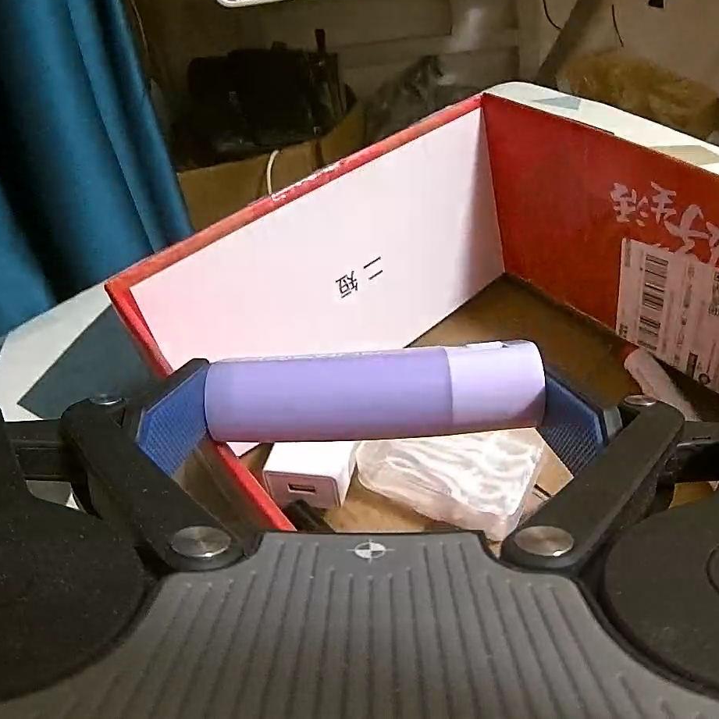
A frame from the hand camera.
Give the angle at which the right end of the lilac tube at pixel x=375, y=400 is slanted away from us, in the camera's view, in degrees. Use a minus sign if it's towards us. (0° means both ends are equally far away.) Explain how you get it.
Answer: Ends: right x=545, y=381; left x=205, y=408
Axis, left to right (right, down, forward): x=0.99, y=-0.08, z=-0.08
Result: -4
